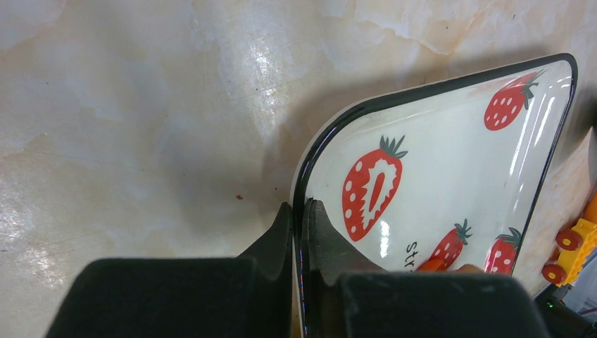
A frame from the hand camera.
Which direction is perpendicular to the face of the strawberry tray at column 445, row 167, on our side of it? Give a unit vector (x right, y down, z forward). x=0.49, y=0.38, z=-0.79
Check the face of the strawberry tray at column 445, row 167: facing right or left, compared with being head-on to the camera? right
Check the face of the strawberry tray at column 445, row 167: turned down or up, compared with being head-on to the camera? down
